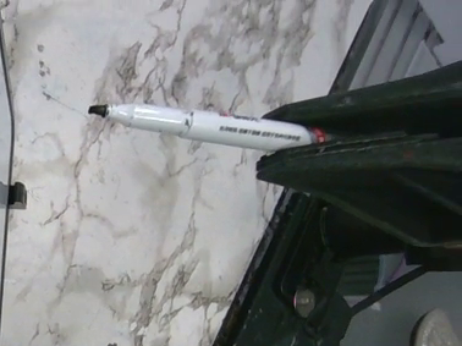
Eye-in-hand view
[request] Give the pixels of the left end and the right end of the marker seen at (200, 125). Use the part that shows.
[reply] (88, 109) and (329, 145)
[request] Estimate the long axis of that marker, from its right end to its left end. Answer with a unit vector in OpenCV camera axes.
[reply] x=-0.83, y=-0.17, z=-0.54
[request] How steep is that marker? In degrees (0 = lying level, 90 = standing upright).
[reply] 17°.
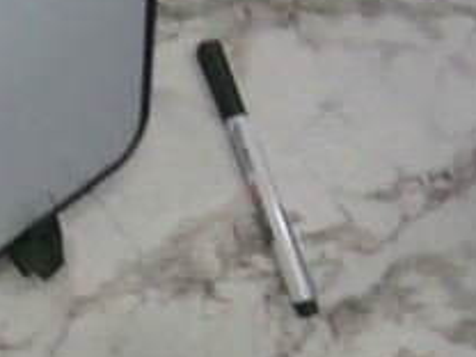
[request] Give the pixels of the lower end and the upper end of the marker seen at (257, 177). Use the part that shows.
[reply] (311, 315) and (205, 41)
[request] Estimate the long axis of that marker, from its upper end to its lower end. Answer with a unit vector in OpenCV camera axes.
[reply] x=0.34, y=0.92, z=-0.19
